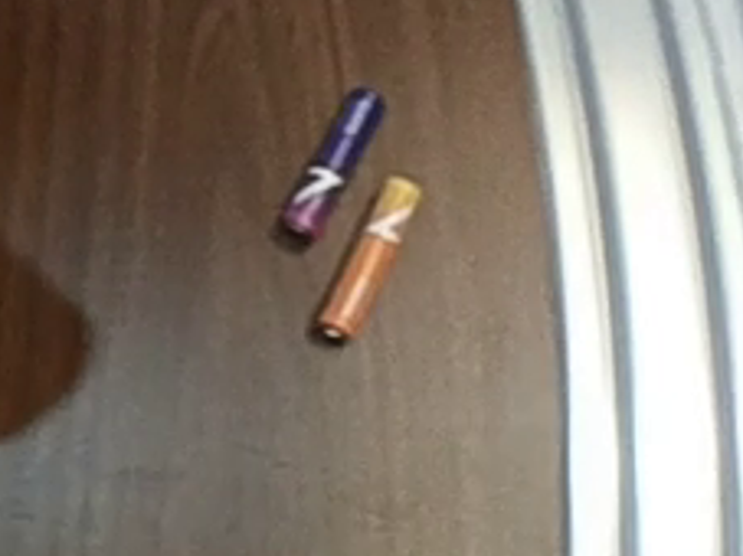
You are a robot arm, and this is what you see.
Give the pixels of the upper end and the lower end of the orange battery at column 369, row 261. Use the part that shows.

column 406, row 179 and column 329, row 342

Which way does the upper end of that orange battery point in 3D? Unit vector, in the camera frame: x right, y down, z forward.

x=0.41, y=-0.84, z=0.35

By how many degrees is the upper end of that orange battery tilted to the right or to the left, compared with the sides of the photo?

25° right.

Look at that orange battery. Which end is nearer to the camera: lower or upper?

Lower.

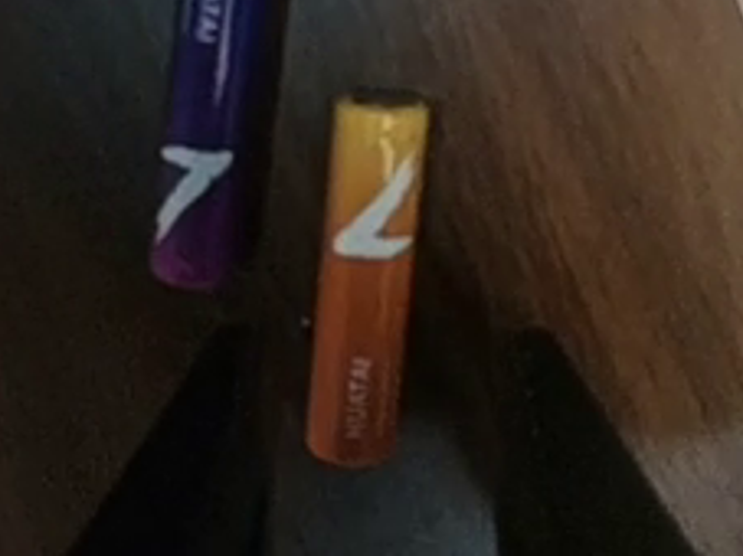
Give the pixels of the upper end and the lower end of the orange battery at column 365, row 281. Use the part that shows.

column 381, row 96 and column 347, row 466

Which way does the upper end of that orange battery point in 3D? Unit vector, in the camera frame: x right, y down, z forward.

x=0.08, y=-0.94, z=-0.32

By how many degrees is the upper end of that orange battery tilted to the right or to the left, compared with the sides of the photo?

5° right.

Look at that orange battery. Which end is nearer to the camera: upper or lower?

Upper.

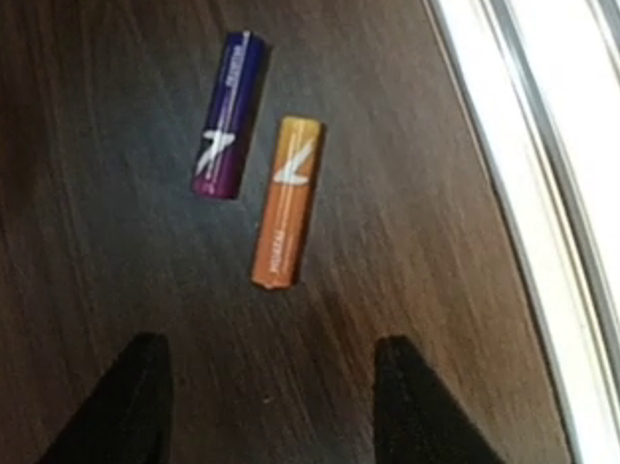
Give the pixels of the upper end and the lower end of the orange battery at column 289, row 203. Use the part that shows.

column 304, row 118 and column 273, row 289

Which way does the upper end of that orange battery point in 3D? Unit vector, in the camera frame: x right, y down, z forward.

x=0.17, y=-0.98, z=-0.11

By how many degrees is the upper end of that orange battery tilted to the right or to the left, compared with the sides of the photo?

10° right.

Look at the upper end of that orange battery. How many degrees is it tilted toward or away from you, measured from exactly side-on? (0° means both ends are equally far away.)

4° toward.

